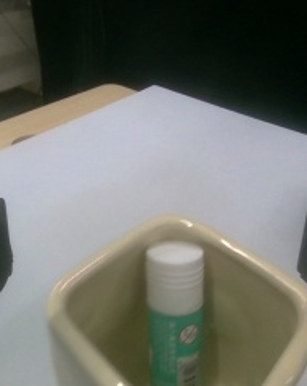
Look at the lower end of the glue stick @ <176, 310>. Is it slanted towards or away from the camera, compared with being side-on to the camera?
Away.
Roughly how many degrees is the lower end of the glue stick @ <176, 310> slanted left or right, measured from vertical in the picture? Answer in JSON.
{"direction": "right", "degrees": 1}
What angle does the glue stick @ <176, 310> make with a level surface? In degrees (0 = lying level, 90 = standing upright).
62°.
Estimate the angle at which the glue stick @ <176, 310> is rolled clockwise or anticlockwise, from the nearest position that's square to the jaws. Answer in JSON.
{"direction": "anticlockwise", "degrees": 3}
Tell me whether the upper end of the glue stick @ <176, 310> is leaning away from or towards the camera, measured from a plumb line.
Away.
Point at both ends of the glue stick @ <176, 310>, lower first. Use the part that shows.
<178, 385> and <174, 242>
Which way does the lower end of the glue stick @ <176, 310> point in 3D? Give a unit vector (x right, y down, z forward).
[0.04, 0.98, 0.19]
